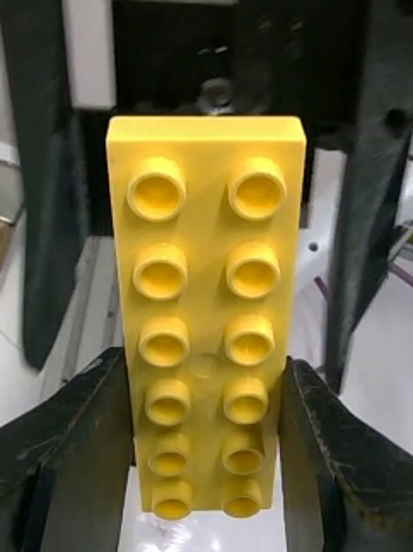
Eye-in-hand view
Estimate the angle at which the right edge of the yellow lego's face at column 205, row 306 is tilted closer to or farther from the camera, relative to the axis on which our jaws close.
2 deg farther

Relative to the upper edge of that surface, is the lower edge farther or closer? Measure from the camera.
Farther

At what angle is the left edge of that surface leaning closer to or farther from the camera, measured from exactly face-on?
0 deg

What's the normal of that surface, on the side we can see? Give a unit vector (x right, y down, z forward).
[0.00, 0.55, -0.83]

